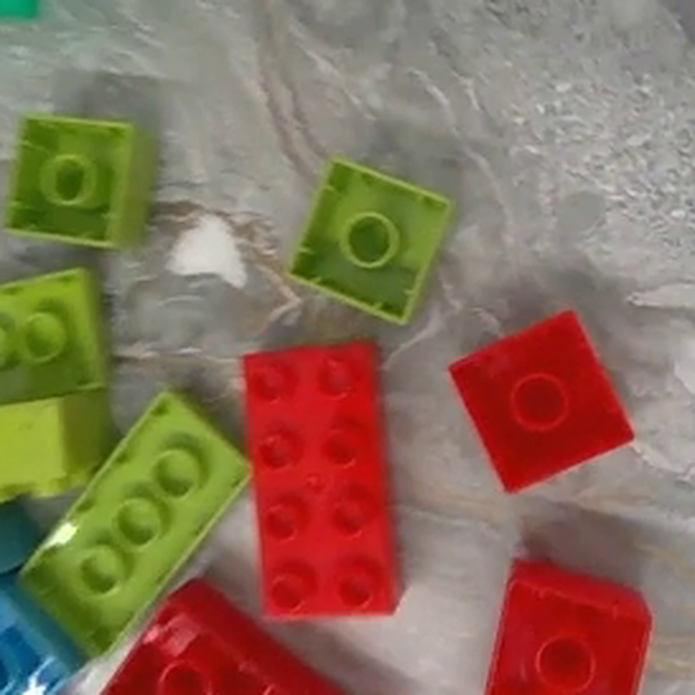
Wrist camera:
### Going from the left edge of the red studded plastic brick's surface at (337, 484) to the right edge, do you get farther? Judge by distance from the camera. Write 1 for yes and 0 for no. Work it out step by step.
Normal (right, down, forward): (-0.18, 0.05, -0.98)
Result: 0

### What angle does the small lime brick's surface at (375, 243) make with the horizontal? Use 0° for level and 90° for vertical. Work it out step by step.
Normal (right, down, forward): (-0.26, 0.08, -0.96)
Up: (-0.19, 0.04, -0.98)
Result: 5 degrees

